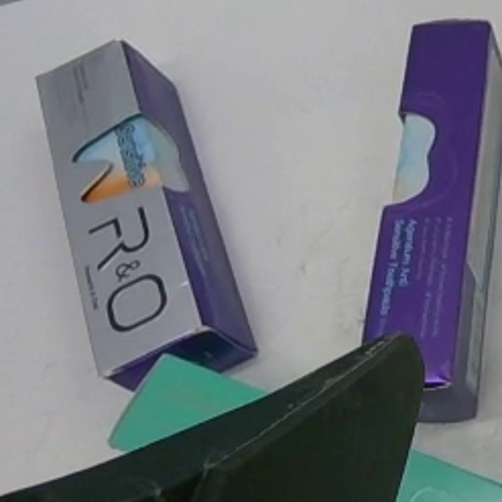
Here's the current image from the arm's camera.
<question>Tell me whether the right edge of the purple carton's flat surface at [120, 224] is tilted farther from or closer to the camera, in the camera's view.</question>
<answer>closer</answer>
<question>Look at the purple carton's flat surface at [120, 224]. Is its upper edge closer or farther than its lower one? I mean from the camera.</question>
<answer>farther</answer>
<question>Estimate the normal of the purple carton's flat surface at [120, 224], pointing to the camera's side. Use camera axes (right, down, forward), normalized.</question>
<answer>(-0.47, -0.45, -0.76)</answer>
